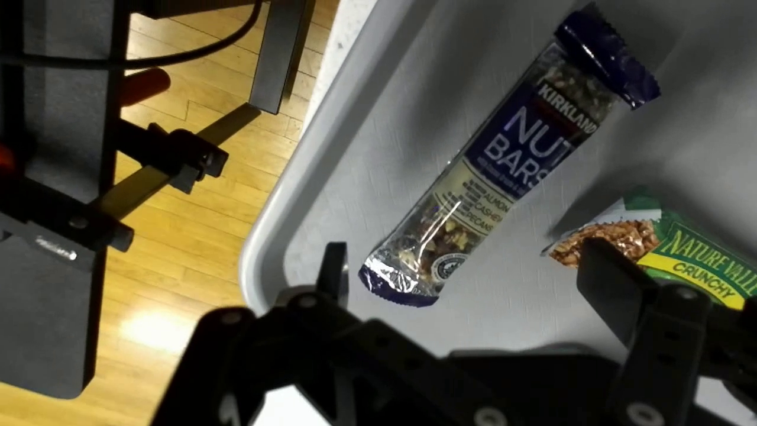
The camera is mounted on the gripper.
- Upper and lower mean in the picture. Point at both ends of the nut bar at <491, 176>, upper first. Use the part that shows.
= <621, 27> and <382, 301>
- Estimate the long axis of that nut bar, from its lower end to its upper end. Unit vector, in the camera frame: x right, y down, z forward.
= [0.55, -0.71, -0.44]
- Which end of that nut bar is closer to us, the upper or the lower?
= the upper end
